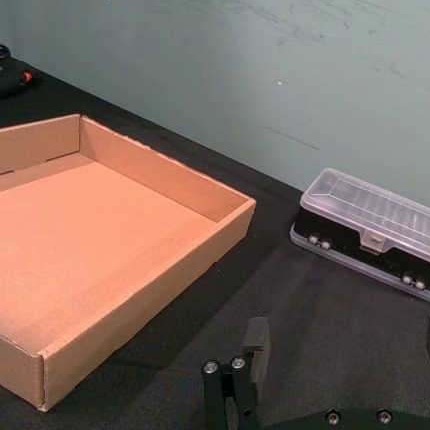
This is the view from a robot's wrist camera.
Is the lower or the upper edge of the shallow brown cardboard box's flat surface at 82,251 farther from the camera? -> upper
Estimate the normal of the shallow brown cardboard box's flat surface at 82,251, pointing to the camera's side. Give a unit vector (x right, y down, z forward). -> [0.19, -0.81, -0.55]
